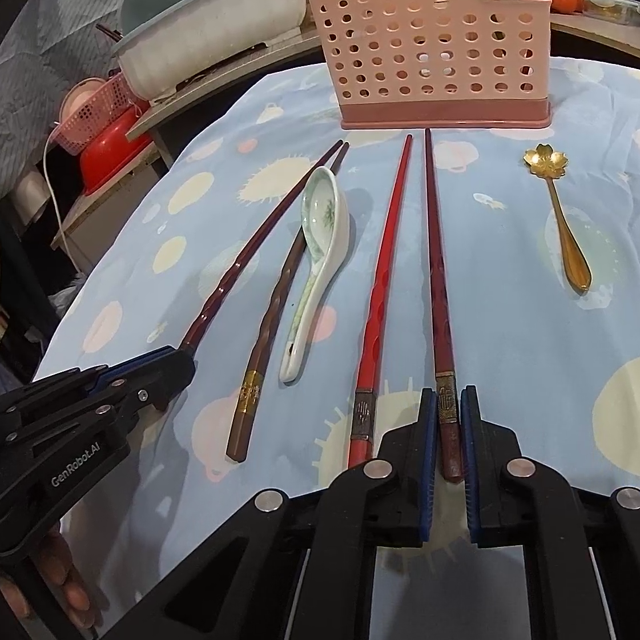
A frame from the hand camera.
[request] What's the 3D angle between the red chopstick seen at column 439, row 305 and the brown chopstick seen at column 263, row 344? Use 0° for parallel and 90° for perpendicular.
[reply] 5°
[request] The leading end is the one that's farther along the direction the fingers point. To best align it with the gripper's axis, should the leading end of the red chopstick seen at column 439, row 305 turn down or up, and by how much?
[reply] turn it 39° down
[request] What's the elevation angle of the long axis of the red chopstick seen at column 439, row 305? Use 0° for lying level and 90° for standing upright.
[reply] 1°
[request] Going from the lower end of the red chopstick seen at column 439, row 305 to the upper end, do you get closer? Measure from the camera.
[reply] no
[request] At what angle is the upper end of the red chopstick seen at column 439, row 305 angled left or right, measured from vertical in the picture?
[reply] 4° left
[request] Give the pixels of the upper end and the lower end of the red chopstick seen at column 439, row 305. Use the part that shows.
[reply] column 427, row 128 and column 453, row 483
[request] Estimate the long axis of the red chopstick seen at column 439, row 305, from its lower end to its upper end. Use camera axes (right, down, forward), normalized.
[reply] [0.14, -0.81, 0.56]
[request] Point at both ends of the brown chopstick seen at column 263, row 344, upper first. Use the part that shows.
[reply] column 305, row 230 and column 234, row 461
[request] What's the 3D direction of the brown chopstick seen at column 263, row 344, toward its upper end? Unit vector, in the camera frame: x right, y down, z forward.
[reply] [0.22, -0.82, 0.53]
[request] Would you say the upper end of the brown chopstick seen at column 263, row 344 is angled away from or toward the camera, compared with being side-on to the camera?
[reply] away
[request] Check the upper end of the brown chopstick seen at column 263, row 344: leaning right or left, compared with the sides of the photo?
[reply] right
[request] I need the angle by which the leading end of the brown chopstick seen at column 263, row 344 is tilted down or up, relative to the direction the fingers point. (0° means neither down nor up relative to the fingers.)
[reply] 39° up
